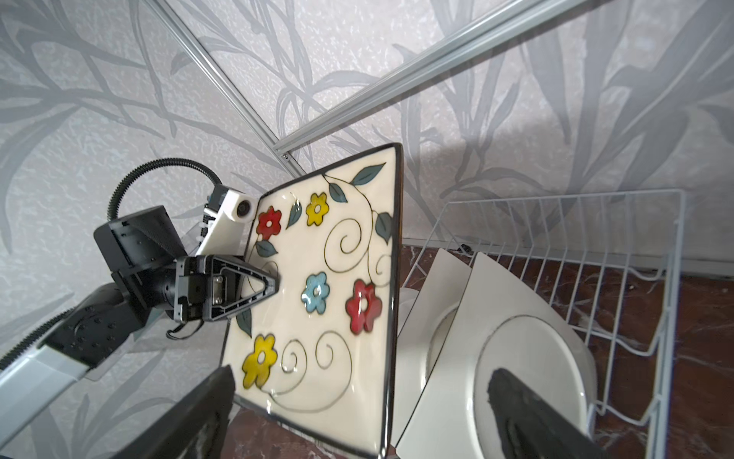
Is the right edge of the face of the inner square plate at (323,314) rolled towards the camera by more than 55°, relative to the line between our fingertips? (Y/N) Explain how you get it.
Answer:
Normal (right, down, forward): [-0.60, -0.33, -0.73]
Line between the fingertips: [1.00, 0.00, 0.05]
Result: N
